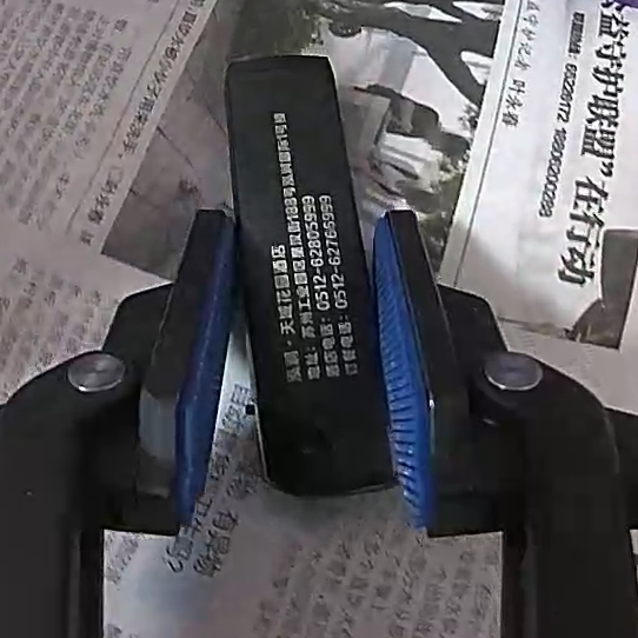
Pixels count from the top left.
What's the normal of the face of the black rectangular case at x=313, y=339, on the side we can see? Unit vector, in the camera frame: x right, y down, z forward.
x=0.10, y=-0.15, z=-0.98
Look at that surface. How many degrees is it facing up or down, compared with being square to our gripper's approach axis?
Up by 45°
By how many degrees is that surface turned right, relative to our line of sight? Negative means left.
5
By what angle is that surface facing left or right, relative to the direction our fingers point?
Right by 6°
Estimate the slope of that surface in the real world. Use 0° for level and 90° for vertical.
6°
